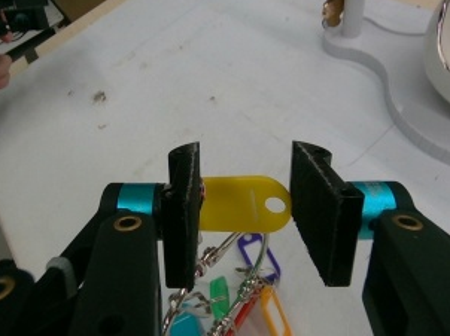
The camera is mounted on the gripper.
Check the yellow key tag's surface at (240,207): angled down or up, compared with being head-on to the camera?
Down
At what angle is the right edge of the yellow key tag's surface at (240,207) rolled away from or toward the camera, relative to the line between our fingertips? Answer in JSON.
{"direction": "toward", "degrees": 7}
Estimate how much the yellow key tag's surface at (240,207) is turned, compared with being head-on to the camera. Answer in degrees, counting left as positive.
2
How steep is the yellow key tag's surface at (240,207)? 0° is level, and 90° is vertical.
45°
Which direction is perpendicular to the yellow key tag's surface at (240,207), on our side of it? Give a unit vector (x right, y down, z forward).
[-0.09, 0.21, -0.97]
